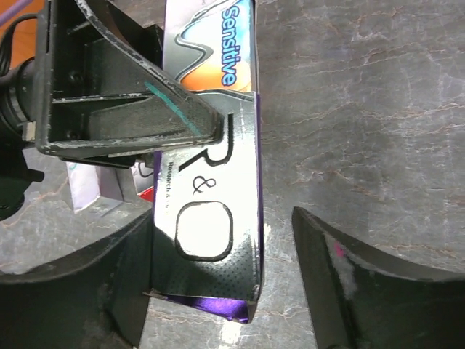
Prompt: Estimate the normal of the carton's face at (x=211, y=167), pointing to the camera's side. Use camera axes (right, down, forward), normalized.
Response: x=-0.36, y=-0.18, z=-0.92

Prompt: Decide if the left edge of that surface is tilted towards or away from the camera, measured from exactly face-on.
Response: away

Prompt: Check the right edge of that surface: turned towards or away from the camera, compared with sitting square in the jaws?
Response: towards

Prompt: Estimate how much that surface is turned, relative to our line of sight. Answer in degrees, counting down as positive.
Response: -13

